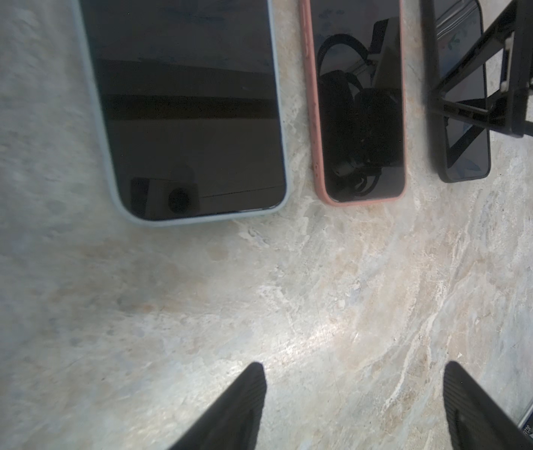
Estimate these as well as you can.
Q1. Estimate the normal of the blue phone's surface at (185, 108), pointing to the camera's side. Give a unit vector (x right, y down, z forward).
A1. x=0.28, y=0.07, z=-0.96

